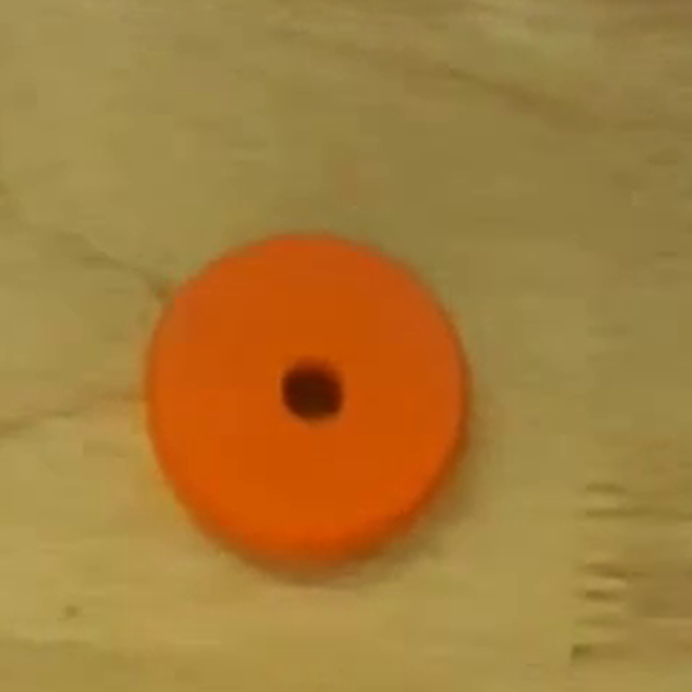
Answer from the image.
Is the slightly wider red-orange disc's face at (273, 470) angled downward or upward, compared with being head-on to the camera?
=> upward
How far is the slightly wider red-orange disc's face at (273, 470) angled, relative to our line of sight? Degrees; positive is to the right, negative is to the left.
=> 0
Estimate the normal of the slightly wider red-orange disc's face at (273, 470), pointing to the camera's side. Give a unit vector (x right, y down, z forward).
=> (0.04, -0.20, -0.98)
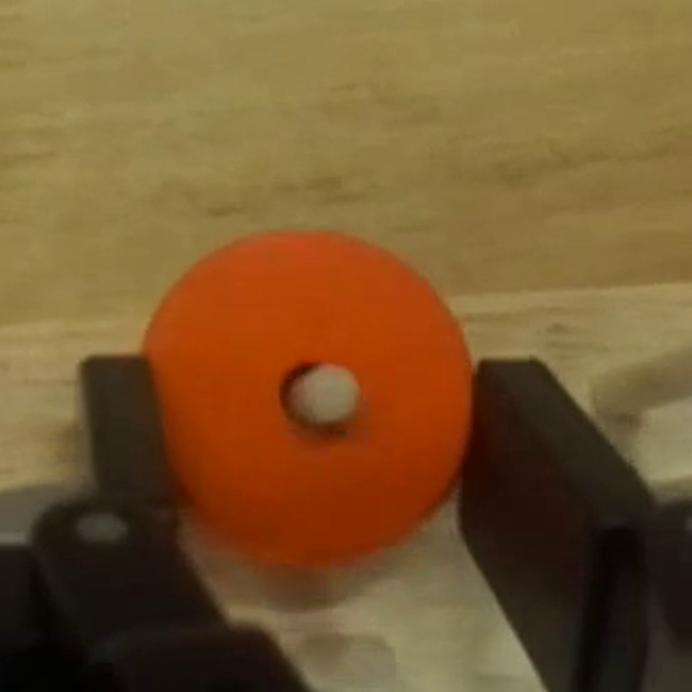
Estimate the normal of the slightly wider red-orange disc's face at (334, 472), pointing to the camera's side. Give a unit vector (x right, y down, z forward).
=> (0.14, -0.17, -0.98)
